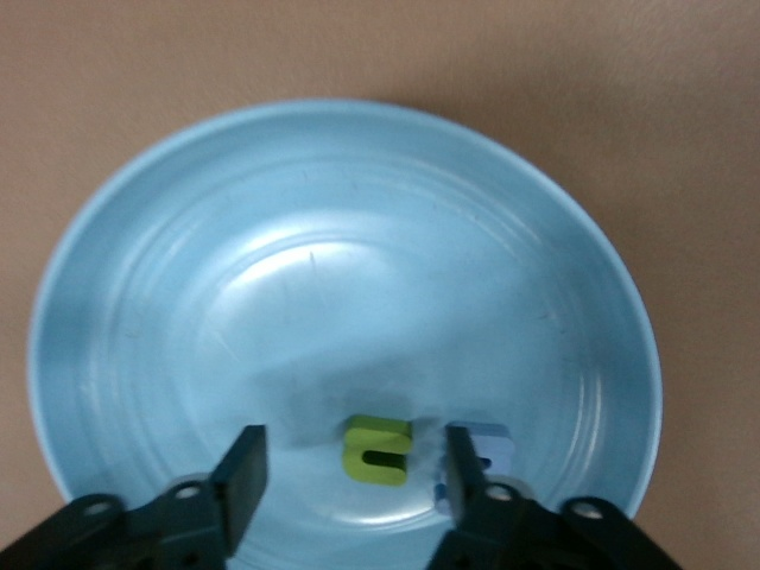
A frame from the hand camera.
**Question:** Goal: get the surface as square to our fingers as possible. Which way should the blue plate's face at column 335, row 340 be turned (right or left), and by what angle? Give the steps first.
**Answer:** Normal (right, down, forward): [-0.07, 0.26, -0.96]
Fingers: [0.01, -0.08, 1.00]
Result: turn it right by 4°

